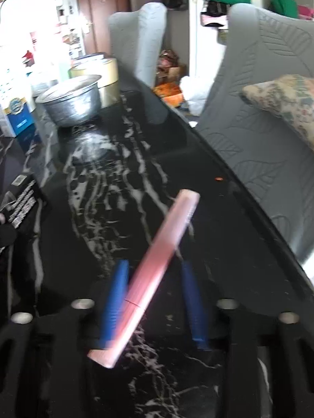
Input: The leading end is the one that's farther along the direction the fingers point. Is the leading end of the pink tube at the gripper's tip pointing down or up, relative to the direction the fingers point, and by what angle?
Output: 41 degrees up
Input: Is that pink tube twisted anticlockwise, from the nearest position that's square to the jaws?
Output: no
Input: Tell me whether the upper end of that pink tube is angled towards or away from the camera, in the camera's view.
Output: away from the camera
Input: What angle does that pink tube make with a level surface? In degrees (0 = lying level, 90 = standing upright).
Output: 3 degrees
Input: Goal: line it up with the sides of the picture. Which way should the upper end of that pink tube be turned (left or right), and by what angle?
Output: turn it 25 degrees left
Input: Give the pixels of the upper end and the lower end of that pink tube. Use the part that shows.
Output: x=188, y=189 and x=106, y=367
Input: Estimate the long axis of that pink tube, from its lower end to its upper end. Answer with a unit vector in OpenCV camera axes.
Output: x=0.38, y=-0.76, z=0.53
